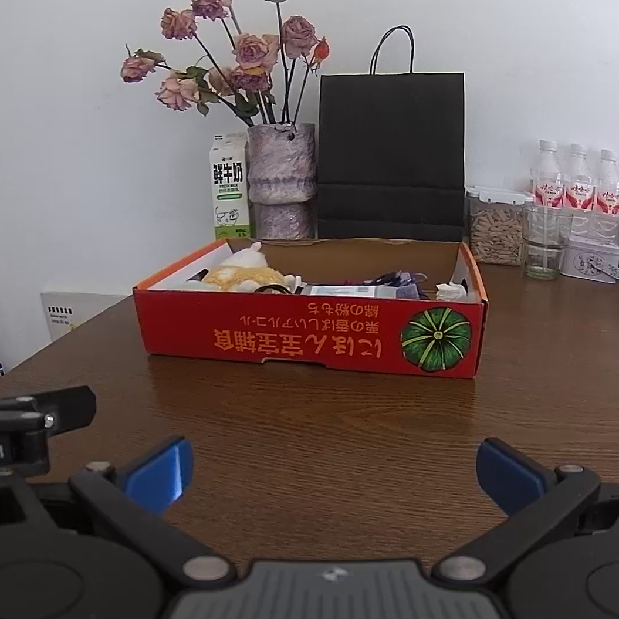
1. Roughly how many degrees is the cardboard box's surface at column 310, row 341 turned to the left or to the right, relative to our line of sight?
15 degrees left
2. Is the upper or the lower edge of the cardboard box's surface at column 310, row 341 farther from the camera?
lower
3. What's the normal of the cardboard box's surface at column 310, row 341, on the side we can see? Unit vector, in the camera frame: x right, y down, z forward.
(-0.24, 0.40, -0.88)
